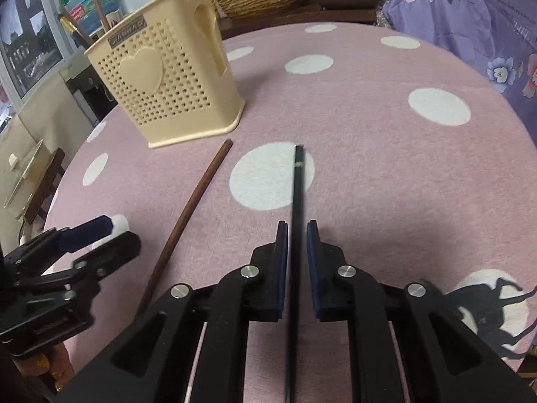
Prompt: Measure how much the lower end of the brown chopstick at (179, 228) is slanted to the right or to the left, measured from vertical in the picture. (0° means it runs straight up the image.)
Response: 27° left.

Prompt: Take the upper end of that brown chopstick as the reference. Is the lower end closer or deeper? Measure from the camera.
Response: Closer.

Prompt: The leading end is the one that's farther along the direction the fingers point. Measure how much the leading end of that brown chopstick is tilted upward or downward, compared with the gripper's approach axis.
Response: 40° up.

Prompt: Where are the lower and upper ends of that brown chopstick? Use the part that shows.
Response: (138, 319) and (230, 140)

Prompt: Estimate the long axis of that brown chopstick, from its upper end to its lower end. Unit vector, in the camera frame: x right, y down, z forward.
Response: x=-0.36, y=0.84, z=-0.40

